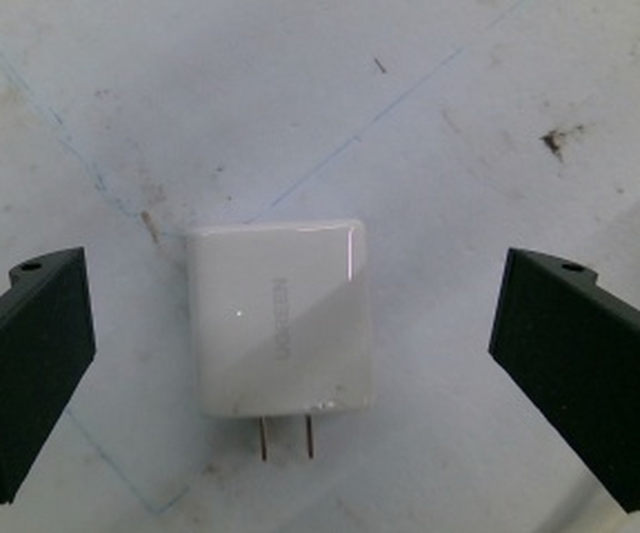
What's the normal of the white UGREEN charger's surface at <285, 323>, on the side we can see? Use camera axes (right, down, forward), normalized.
(0.13, -0.02, -0.99)
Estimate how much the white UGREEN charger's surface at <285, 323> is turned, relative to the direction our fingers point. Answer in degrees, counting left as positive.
1
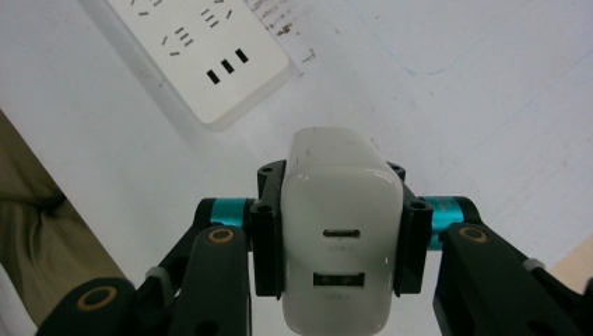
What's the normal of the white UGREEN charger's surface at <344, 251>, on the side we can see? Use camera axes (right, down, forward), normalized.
(-0.01, 0.31, -0.95)
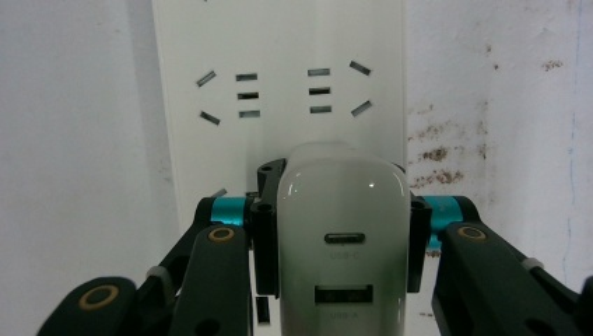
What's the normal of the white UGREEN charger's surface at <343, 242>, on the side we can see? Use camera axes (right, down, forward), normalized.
(-0.04, 0.11, -0.99)
